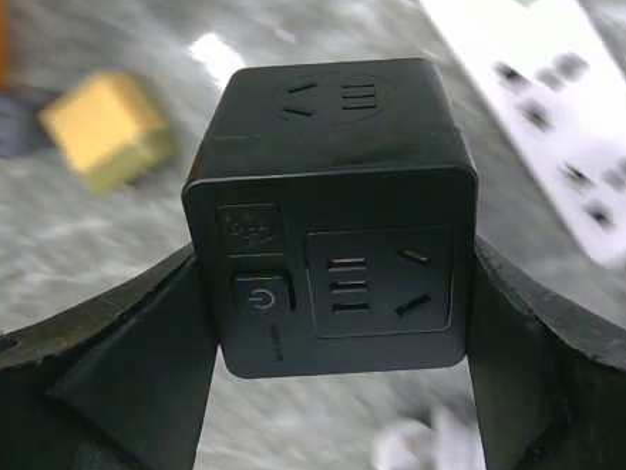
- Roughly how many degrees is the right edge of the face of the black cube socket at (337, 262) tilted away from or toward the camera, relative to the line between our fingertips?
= 2 degrees away
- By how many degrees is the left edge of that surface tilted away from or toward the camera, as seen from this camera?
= 1 degree away
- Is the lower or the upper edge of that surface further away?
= lower
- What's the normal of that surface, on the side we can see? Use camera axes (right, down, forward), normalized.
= x=-0.06, y=0.58, z=-0.81
